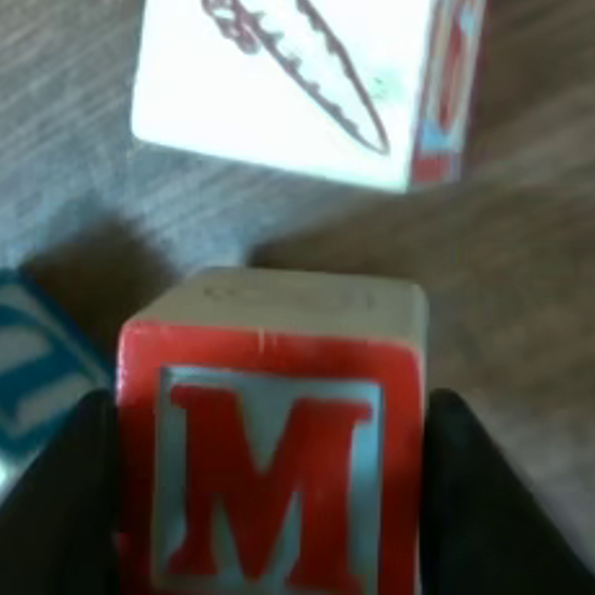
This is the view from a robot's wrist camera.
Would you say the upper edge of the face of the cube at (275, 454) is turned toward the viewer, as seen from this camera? Yes
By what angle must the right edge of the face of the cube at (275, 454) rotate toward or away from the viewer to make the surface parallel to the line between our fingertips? Turn it 8 degrees away from the viewer
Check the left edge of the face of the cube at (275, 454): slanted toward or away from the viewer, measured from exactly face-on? Away from the viewer
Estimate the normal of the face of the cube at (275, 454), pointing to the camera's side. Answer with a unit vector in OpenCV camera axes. [-0.13, 0.18, -0.98]
